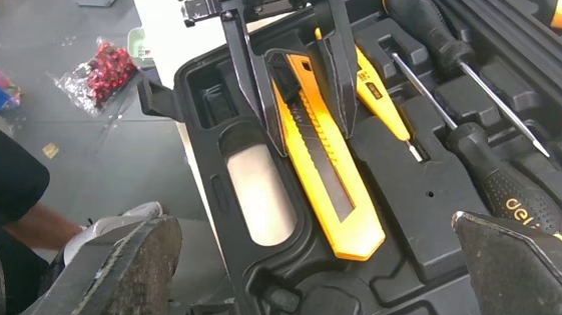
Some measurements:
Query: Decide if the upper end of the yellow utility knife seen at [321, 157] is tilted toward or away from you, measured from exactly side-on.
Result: Away.
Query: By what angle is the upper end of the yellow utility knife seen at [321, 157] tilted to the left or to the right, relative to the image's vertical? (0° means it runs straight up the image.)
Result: 23 degrees left.
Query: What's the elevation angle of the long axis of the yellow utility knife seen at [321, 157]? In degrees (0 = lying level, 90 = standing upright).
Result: 8 degrees.
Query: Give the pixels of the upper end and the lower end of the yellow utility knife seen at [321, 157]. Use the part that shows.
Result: [277, 51] and [364, 260]
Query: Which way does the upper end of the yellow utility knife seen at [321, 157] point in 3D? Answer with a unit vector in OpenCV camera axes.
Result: x=-0.29, y=-0.80, z=0.52
